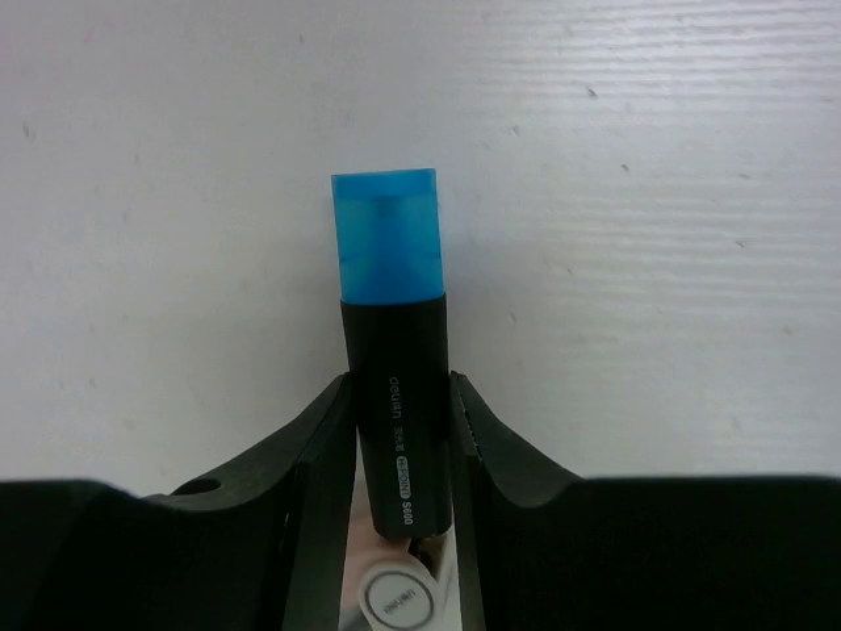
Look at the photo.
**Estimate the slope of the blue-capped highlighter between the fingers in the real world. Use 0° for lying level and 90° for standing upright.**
1 deg.

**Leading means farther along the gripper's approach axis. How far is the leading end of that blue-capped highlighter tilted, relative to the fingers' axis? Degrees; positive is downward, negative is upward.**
-55

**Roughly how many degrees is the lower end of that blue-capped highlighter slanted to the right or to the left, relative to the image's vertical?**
4 deg to the right.

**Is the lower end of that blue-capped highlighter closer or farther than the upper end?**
Farther.

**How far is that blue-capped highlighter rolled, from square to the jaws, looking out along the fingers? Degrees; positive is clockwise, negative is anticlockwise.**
-3

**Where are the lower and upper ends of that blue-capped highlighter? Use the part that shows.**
column 411, row 539 and column 384, row 172

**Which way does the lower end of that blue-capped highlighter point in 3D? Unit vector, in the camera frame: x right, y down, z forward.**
(0.06, 0.97, 0.25)

